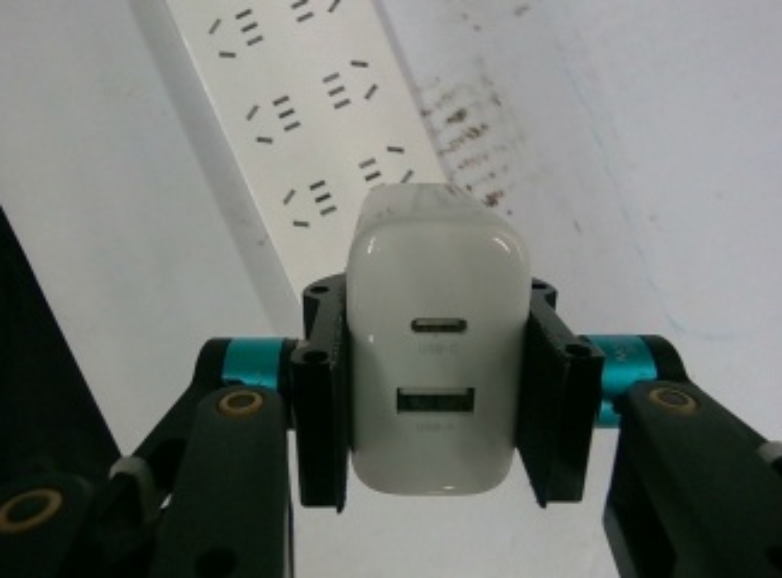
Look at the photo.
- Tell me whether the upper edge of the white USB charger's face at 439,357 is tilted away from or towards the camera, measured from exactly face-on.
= Towards.
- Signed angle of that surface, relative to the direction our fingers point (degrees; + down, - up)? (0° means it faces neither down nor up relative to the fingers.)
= -2
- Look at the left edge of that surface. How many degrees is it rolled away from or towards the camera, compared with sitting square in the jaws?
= 1 deg away.
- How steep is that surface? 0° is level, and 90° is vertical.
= 11 deg.
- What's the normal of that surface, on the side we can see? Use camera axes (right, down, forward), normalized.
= (0.03, 0.28, -0.96)
